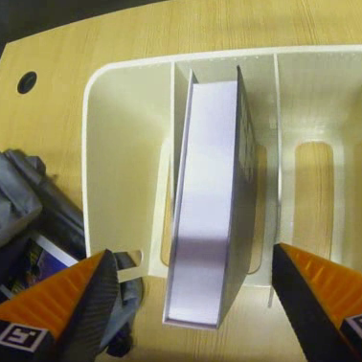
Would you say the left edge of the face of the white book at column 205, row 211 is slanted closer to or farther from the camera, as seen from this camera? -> farther from the camera
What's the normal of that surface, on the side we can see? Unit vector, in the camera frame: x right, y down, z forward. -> [-0.27, -0.14, -0.95]
